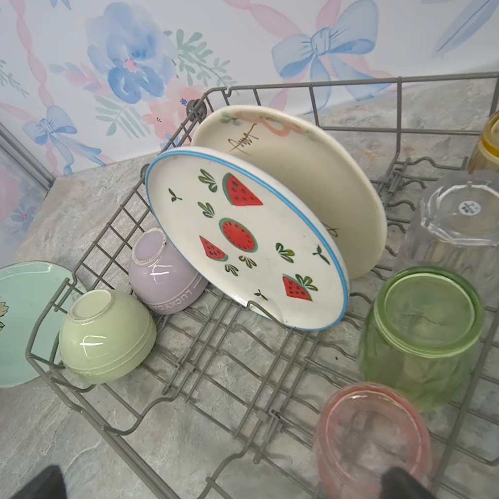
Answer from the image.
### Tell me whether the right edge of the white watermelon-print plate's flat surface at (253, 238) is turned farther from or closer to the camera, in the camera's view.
Closer to the camera

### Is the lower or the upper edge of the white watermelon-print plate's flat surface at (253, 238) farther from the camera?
The lower edge

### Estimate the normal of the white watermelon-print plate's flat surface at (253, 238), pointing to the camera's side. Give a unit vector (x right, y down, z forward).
x=-0.54, y=0.72, z=-0.45

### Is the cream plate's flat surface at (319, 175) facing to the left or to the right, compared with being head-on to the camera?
To the left

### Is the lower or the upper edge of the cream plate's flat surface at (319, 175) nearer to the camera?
The upper edge

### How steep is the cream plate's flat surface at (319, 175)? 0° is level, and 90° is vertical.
84°

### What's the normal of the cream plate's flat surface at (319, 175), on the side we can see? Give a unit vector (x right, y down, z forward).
x=-0.62, y=0.68, z=-0.39

